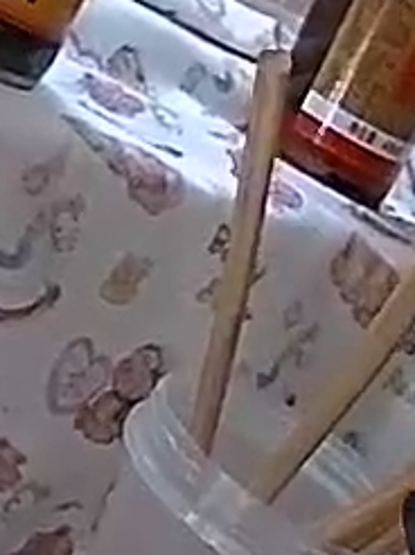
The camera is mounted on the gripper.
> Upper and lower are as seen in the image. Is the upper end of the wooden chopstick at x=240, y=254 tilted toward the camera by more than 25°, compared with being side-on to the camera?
Yes
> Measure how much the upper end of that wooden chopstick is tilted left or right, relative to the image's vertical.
Right by 11°
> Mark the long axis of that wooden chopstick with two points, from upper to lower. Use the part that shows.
x=275, y=51 and x=195, y=454
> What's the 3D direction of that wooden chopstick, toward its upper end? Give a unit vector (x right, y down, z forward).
(0.14, -0.73, -0.67)
